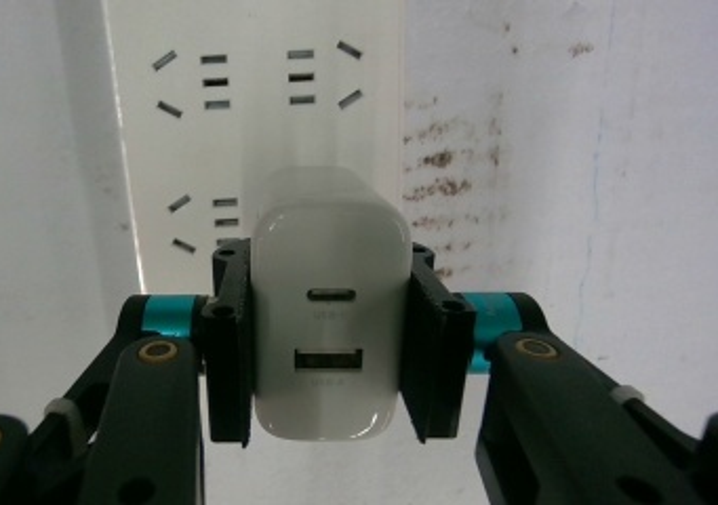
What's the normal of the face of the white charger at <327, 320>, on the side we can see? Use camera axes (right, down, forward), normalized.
[0.19, 0.27, -0.94]
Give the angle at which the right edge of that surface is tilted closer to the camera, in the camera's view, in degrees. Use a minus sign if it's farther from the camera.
-8
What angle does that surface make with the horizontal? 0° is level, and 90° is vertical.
1 degree
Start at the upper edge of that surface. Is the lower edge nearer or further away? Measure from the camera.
further away
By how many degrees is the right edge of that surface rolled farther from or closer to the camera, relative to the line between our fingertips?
0 degrees
